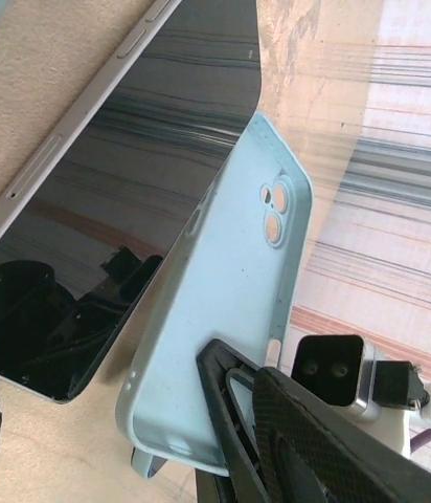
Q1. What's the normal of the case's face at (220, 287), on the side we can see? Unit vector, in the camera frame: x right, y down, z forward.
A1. (0.81, 0.04, -0.58)

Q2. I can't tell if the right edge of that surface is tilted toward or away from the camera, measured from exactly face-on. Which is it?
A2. away

